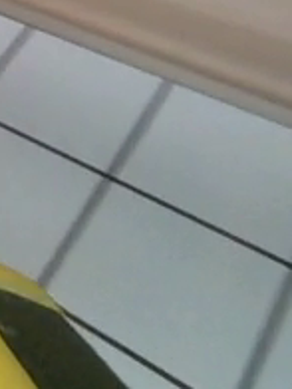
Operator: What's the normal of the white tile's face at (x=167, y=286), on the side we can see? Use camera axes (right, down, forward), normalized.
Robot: (0.15, -0.57, -0.81)
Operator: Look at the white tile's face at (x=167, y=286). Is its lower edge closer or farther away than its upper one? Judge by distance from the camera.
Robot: Closer
